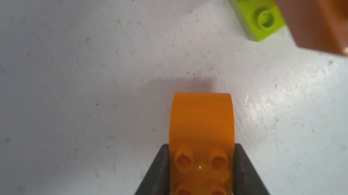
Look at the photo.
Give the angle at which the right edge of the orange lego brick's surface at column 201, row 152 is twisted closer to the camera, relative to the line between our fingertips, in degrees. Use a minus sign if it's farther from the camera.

4

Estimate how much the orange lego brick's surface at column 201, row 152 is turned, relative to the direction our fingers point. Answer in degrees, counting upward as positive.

28

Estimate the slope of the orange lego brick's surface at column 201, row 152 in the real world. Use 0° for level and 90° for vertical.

7 deg

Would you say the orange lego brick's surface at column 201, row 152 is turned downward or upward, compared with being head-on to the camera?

down

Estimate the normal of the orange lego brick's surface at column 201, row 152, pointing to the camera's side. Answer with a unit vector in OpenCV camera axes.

[-0.16, 0.24, -0.96]

